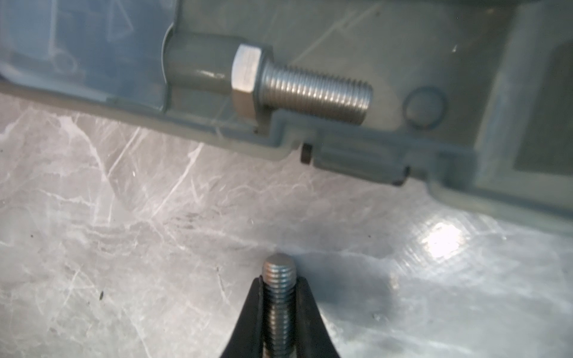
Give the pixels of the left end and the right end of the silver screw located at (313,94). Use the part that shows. (258,84) and (370,105)
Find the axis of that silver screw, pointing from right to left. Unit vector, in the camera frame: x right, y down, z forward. x=-0.98, y=-0.21, z=0.05
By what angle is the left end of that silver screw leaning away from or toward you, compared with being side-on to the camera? 0°
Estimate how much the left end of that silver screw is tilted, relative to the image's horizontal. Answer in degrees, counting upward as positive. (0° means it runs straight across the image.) 11
